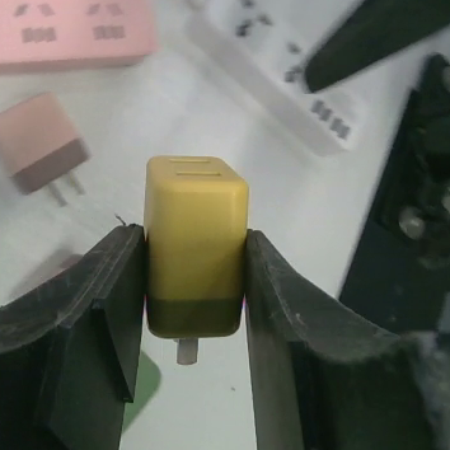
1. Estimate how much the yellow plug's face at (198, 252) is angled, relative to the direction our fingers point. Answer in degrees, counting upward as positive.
41
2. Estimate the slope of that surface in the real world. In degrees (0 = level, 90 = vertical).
29°
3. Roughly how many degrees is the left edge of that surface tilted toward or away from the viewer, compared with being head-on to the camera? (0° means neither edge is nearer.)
5° toward
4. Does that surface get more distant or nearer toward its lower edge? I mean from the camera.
more distant
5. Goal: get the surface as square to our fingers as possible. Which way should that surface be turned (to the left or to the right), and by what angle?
turn it 9° left
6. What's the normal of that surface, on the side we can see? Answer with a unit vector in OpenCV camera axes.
[0.13, 0.25, -0.96]
